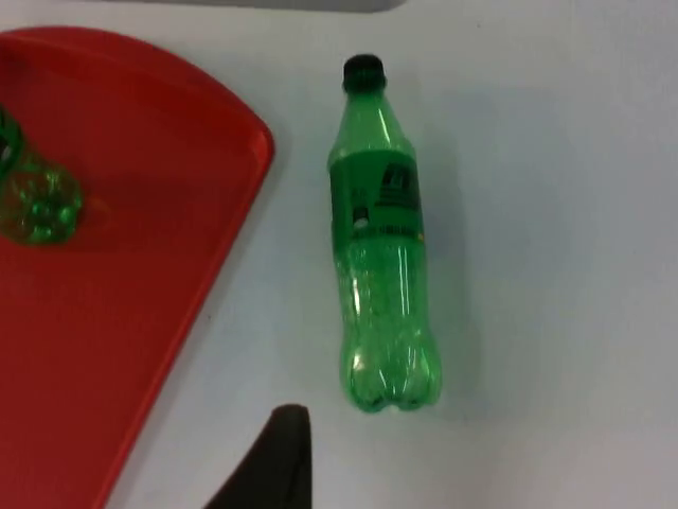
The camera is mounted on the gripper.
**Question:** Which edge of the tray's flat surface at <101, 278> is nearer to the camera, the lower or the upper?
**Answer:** lower

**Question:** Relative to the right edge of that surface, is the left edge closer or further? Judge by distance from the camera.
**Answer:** further

